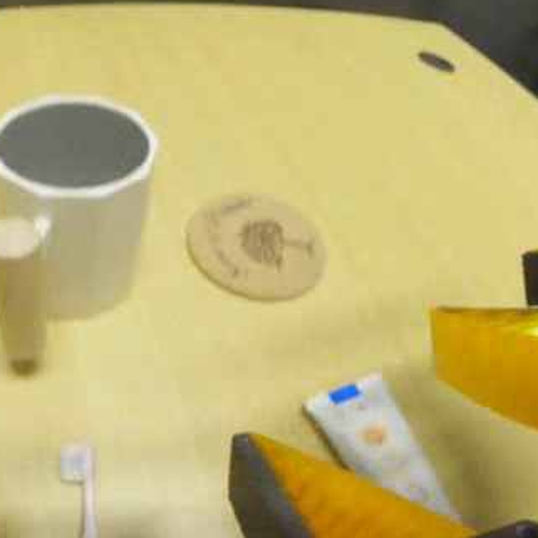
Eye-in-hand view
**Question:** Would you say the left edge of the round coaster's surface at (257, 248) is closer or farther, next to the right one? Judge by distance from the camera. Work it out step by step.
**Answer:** Normal (right, down, forward): (0.30, -0.57, -0.76)
Result: closer

